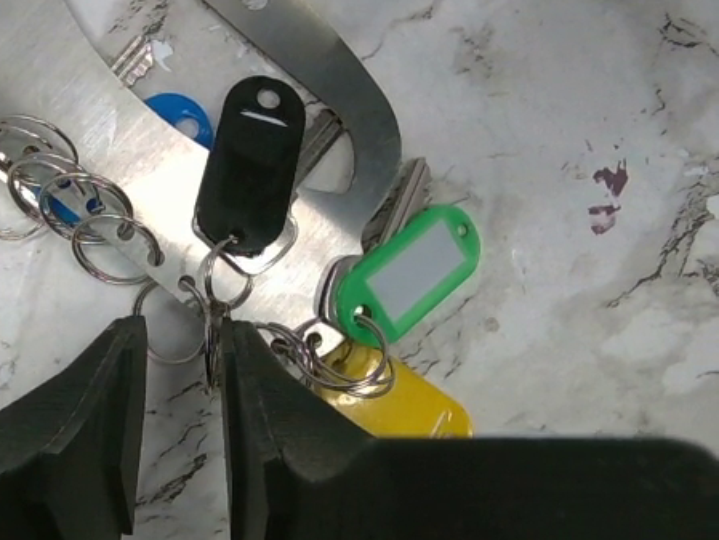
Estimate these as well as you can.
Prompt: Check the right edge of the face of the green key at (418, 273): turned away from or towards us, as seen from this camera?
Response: Away.

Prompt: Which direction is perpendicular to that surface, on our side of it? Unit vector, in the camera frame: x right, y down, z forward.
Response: x=0.53, y=-0.06, z=-0.85

